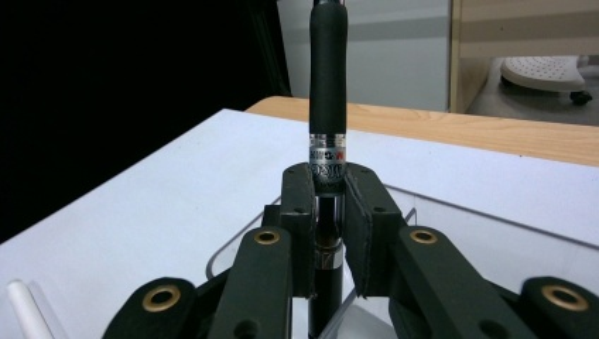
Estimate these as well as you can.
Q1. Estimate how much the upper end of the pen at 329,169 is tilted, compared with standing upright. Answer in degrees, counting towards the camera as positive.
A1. -35

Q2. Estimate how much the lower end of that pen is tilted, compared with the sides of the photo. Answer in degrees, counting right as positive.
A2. 0

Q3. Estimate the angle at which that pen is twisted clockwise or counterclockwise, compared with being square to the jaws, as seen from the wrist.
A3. 0°

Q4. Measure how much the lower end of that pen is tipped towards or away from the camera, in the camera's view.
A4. 0°

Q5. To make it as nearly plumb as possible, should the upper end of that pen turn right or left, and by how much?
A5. turn it left by 15°

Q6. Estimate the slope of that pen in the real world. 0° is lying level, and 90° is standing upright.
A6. 53°

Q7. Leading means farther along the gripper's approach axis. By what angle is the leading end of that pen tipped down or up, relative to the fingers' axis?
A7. up by 72°

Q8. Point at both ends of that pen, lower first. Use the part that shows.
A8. 329,338 and 328,0

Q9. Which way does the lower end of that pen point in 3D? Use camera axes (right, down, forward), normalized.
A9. (0.00, 1.00, 0.00)

